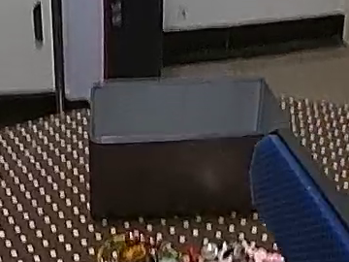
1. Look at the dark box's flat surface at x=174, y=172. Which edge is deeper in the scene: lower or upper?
The lower edge
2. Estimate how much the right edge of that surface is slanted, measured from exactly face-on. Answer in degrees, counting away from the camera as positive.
8
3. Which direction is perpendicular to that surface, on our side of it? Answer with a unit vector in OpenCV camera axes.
[0.11, 0.49, -0.86]
